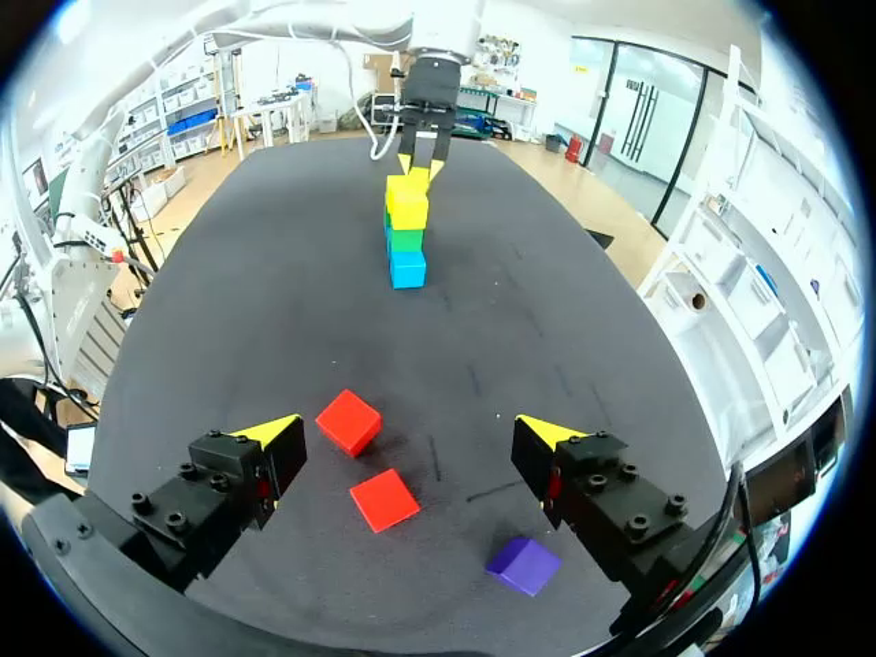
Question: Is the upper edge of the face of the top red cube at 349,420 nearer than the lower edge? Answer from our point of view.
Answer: No

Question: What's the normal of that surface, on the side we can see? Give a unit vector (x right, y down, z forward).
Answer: (0.16, -0.59, -0.79)

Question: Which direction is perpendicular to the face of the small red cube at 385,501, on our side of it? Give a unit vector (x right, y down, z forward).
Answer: (0.16, -0.61, -0.78)

